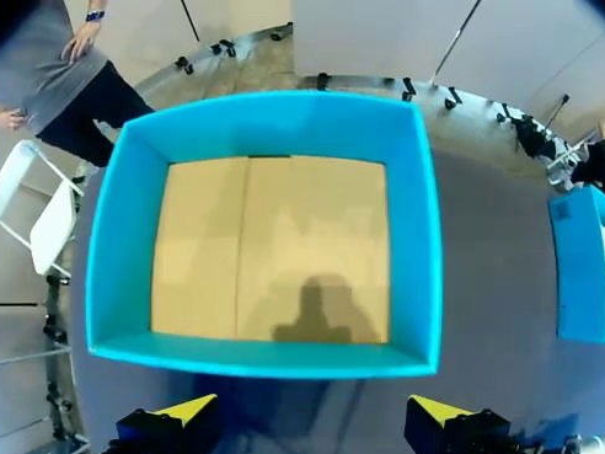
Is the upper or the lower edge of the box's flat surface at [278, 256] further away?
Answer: The upper edge.
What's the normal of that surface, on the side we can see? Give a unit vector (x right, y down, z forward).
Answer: [-0.02, -0.29, -0.96]
